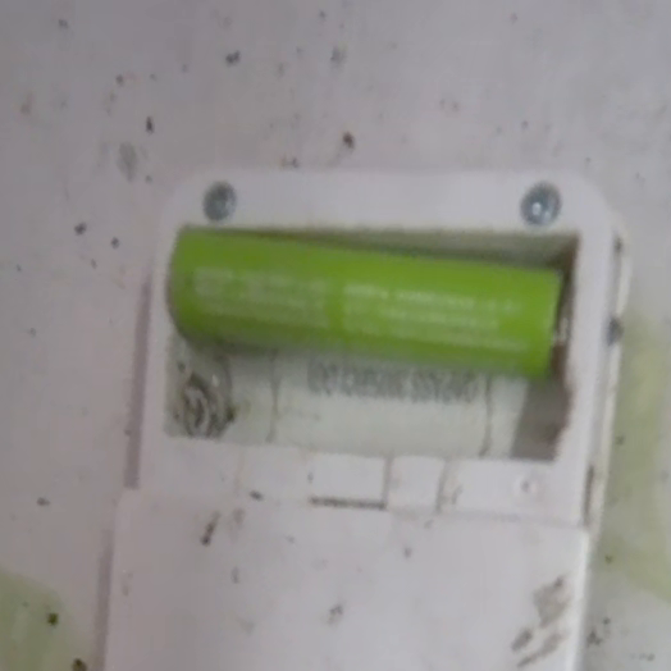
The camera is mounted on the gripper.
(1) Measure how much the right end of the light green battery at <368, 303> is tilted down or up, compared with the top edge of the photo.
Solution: Down by 8°.
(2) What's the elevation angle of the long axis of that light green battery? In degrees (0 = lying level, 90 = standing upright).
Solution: 2°.
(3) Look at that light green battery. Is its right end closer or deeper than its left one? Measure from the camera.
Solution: Closer.
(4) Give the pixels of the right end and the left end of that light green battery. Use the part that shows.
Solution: <558, 329> and <168, 277>
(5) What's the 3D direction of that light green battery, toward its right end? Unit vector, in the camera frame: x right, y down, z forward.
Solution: [0.94, 0.09, -0.32]
